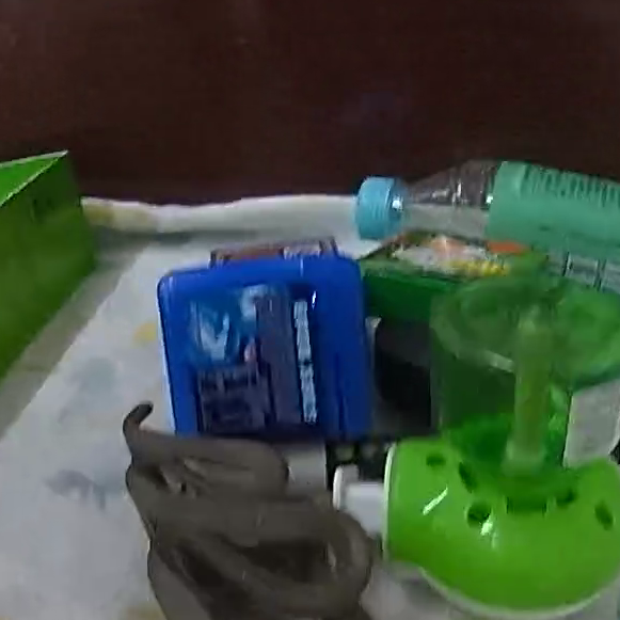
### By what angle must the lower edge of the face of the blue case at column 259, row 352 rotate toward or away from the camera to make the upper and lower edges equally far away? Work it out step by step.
Normal (right, down, forward): x=-0.04, y=0.03, z=-1.00
Result: turn it 5 degrees toward the camera

